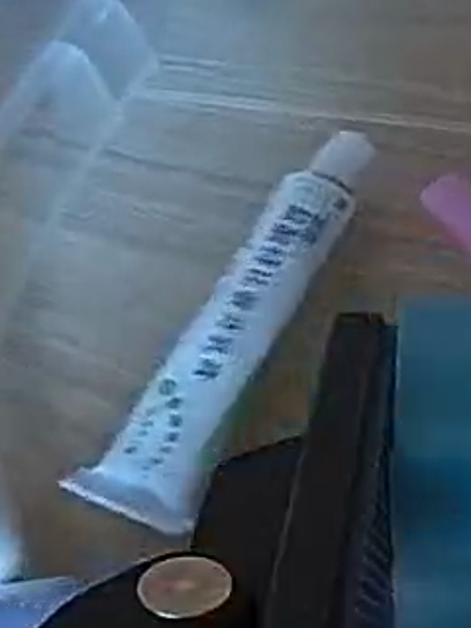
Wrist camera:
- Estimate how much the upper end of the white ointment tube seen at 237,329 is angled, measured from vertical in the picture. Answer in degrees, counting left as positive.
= -31
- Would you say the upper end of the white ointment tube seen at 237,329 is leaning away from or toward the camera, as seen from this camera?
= away
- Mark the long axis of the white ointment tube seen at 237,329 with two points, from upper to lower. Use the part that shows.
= 358,132 and 118,525
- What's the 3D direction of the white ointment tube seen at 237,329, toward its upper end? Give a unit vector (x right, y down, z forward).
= [0.49, -0.79, 0.36]
